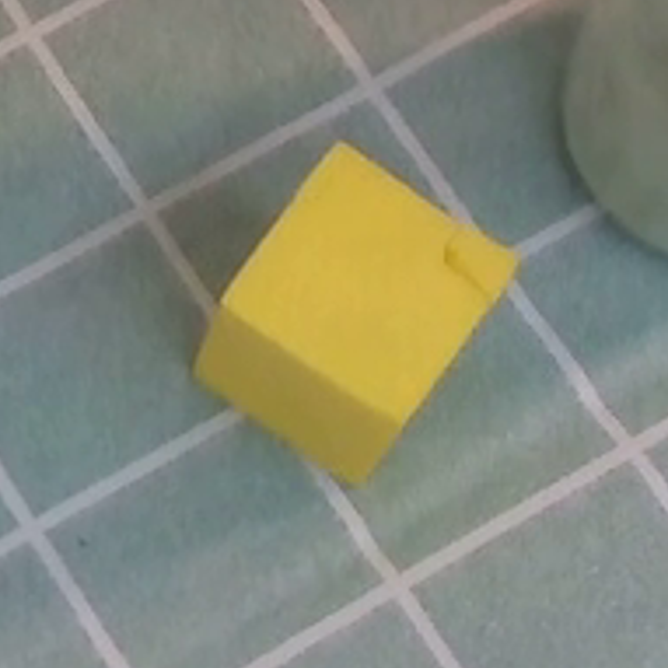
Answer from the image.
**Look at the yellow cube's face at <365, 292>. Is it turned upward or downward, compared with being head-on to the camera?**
Up.

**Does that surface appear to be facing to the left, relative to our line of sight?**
No.

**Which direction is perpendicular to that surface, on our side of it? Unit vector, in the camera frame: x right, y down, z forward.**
x=0.18, y=-0.35, z=-0.92

